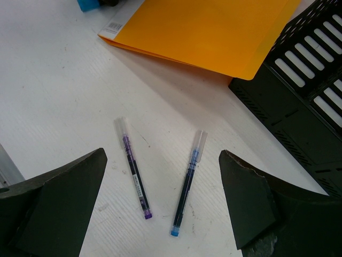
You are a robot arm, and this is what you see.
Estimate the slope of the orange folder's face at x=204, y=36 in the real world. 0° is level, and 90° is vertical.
19°
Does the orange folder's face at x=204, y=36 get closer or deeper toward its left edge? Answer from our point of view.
deeper
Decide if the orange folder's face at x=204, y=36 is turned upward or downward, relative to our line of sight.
upward
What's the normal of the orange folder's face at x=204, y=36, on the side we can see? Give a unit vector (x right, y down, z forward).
x=-0.28, y=-0.40, z=-0.87
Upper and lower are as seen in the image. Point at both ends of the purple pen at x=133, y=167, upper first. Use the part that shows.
x=119, y=117 and x=148, y=218
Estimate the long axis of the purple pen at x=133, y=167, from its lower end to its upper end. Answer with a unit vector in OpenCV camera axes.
x=-0.32, y=-0.89, z=0.31
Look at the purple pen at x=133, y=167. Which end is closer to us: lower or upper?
the lower end
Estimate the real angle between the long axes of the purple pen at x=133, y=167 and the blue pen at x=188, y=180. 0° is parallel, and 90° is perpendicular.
36°
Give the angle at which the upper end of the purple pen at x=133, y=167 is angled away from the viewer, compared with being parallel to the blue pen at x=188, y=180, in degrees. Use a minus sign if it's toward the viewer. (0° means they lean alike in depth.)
6
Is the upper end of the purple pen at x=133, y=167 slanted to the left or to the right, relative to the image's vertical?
to the left
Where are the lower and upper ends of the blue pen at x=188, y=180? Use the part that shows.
x=173, y=235 and x=202, y=130
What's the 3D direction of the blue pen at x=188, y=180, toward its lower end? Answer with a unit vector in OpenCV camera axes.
x=-0.29, y=0.90, z=-0.32
